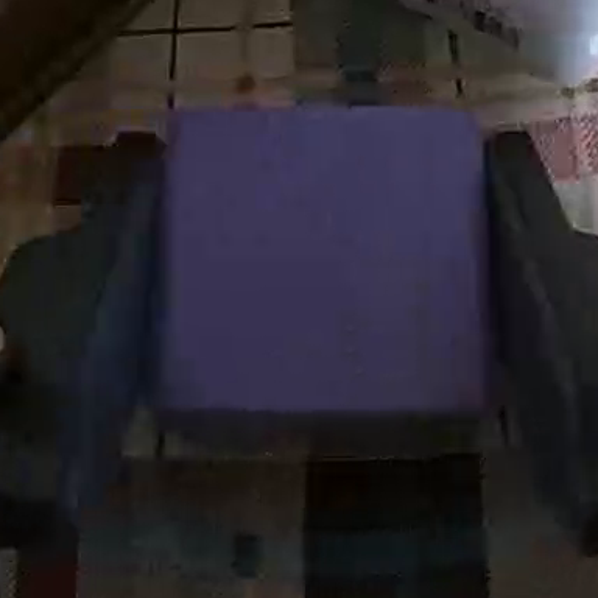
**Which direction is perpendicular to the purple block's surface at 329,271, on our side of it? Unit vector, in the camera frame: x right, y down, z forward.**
(-0.03, -0.21, -0.98)

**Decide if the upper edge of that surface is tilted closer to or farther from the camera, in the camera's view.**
Farther from the camera

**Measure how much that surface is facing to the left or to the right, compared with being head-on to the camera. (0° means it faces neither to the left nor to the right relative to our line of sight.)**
0°

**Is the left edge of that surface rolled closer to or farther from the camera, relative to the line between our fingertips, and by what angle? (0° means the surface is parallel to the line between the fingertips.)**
Farther from the camera by 1°

